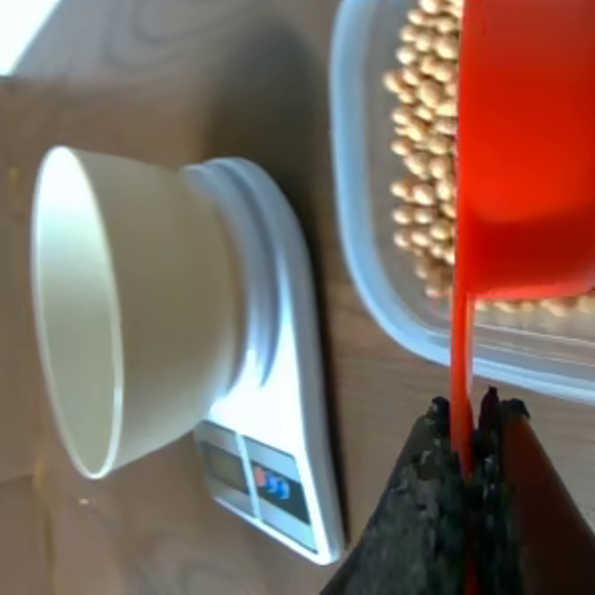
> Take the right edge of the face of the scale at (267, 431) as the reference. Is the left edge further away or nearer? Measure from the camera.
Further away.
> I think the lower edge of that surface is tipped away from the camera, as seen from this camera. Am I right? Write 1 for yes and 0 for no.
1
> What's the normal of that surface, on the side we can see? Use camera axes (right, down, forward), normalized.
[-0.85, 0.22, -0.47]
